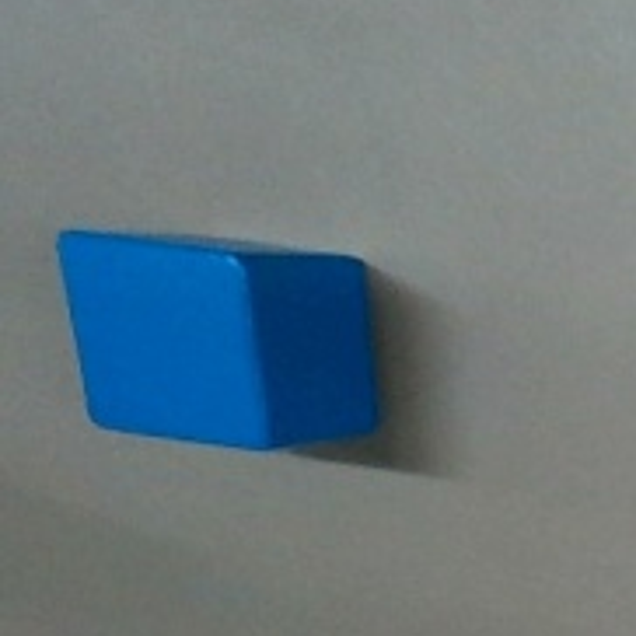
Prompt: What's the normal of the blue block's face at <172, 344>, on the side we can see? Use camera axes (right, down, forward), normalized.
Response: (-0.55, 0.06, -0.83)

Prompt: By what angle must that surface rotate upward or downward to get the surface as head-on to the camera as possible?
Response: turn it 6 degrees up

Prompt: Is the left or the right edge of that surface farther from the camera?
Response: left

